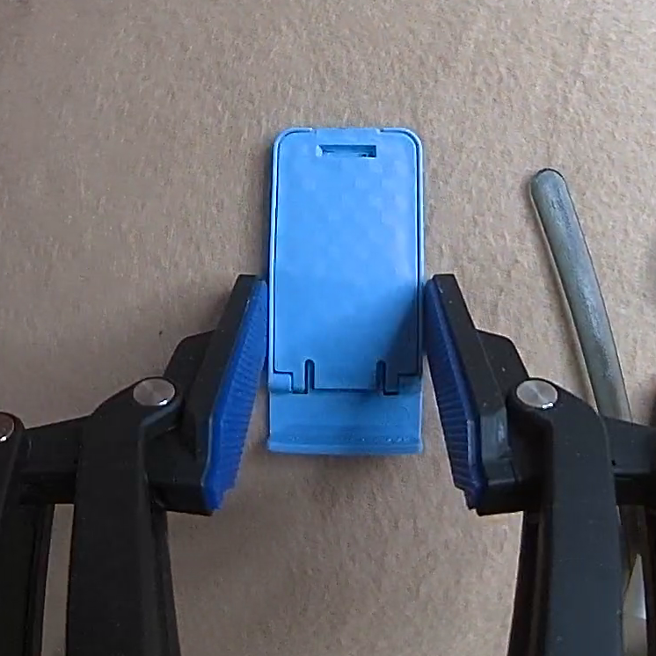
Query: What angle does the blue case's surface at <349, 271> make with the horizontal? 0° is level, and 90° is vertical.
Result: 0 degrees
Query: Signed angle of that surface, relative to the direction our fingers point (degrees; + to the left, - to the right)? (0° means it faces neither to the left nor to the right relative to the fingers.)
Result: 2
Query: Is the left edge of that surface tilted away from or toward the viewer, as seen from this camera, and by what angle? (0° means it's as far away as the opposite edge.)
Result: Away by 1 degree
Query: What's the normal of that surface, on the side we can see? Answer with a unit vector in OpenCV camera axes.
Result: x=-0.05, y=0.08, z=-1.00
